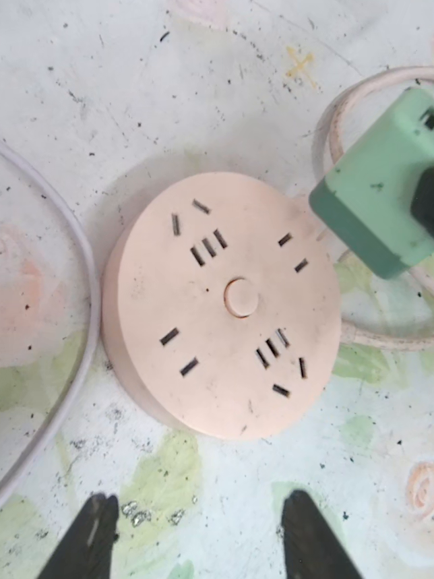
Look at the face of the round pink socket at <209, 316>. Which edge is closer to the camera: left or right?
The left edge.
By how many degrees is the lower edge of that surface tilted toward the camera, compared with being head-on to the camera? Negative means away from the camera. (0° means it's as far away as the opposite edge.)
7
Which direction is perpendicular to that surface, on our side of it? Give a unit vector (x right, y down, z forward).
(0.43, -0.17, -0.89)
